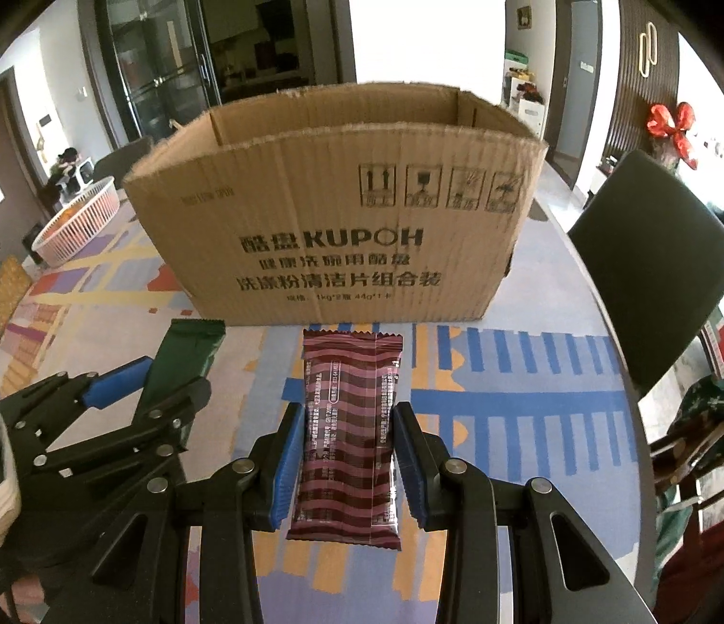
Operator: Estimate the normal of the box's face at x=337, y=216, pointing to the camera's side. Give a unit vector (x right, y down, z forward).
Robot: x=-0.01, y=0.81, z=-0.59
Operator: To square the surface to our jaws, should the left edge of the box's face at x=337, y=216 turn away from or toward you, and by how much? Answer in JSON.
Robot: {"turn": "toward", "degrees": 2}
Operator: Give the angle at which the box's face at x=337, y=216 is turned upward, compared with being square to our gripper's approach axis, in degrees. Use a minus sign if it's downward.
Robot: -43
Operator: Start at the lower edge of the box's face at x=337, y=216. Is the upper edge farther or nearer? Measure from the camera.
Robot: Nearer
